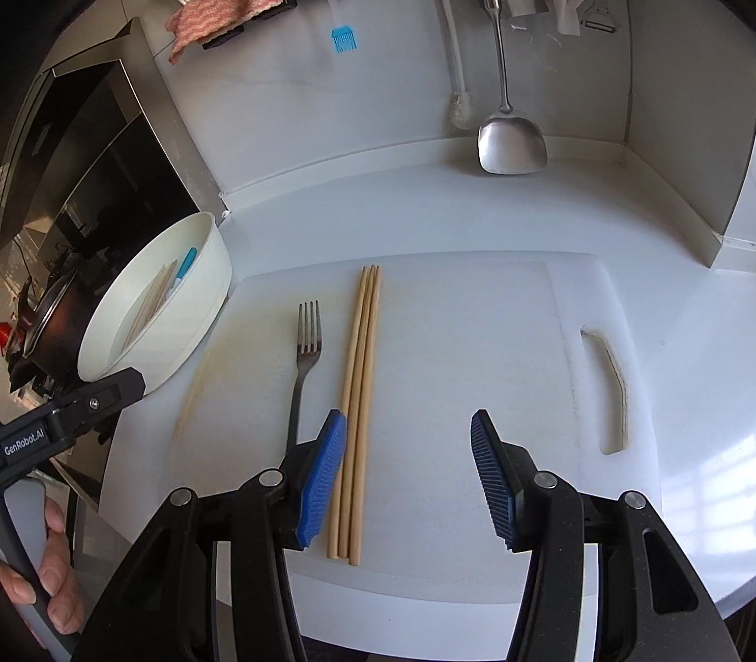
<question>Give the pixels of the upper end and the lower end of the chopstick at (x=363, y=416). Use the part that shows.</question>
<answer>(x=379, y=266) and (x=354, y=565)</answer>
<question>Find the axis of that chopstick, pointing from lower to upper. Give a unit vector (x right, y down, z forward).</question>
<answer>(0.07, -0.80, 0.59)</answer>
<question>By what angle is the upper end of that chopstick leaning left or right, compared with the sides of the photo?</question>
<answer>5° right</answer>
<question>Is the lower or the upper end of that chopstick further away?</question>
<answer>upper</answer>
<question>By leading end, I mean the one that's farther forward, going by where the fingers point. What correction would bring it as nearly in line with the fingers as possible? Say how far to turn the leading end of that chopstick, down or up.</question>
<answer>turn it 42° down</answer>
